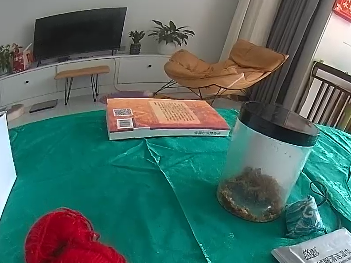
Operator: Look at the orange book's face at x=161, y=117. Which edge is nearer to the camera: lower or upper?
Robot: The lower edge.
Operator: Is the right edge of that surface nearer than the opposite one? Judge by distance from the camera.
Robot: No.
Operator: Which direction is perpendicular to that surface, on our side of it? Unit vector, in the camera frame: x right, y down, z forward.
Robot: (0.15, -0.89, -0.43)
